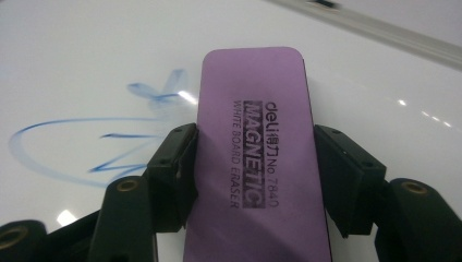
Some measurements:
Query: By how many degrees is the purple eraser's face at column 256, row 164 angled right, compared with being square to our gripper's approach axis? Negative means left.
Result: -7
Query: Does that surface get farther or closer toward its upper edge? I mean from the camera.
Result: farther
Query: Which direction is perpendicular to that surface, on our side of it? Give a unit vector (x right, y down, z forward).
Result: (-0.08, -0.38, -0.92)
